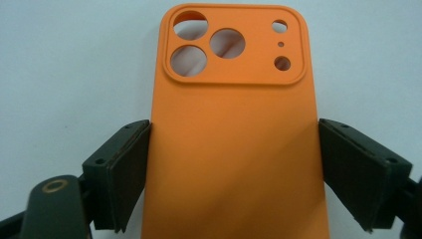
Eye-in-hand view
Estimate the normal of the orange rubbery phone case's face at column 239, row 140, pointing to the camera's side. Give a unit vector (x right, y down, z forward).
[0.00, -0.24, -0.97]

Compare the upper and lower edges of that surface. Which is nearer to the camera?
Lower.

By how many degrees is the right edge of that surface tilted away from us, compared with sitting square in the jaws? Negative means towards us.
0

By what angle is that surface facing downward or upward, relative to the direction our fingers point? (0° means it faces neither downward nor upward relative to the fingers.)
31 degrees up.

